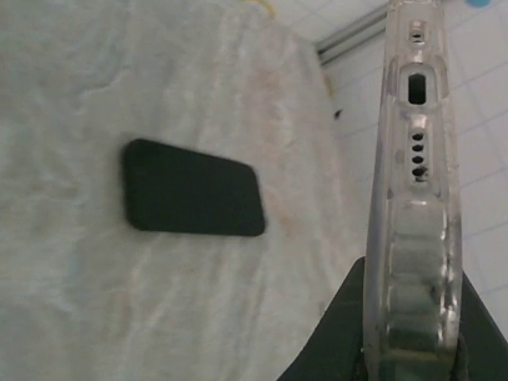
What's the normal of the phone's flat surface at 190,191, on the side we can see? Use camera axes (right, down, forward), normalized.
[0.74, -0.31, -0.60]

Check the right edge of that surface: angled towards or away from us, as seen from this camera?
away

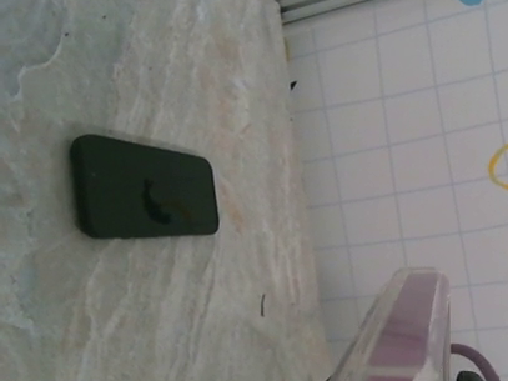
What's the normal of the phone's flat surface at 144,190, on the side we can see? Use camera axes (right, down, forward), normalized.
[0.85, -0.12, -0.51]

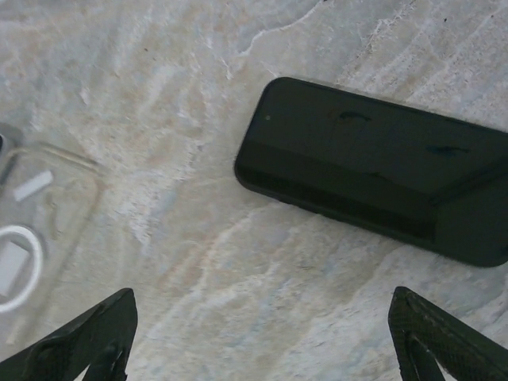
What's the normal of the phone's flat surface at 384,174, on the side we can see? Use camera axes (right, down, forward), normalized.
[-0.17, -0.22, -0.96]

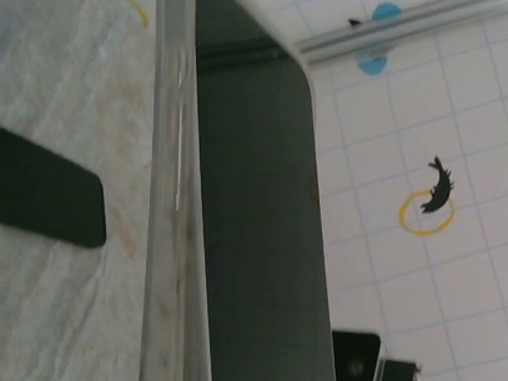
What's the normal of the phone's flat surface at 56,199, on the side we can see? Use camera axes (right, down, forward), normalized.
[0.91, -0.22, -0.36]

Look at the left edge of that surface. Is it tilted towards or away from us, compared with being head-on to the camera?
towards

